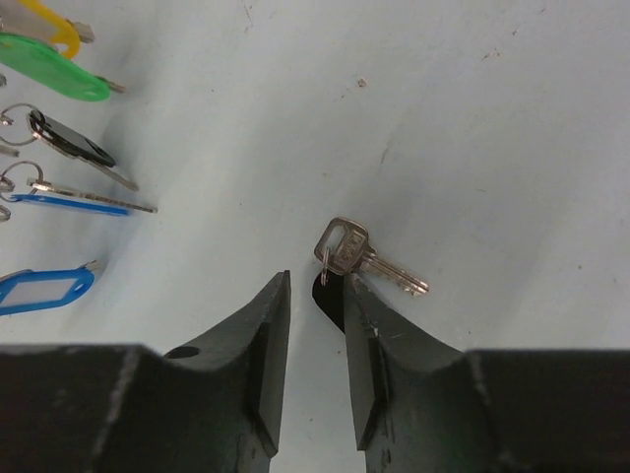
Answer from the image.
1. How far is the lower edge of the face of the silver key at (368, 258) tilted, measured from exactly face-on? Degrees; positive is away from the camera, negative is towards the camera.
-2
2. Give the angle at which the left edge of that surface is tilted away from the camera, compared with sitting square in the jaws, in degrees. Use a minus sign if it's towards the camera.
5
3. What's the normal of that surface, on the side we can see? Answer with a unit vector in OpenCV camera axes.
(-0.10, -0.09, -0.99)
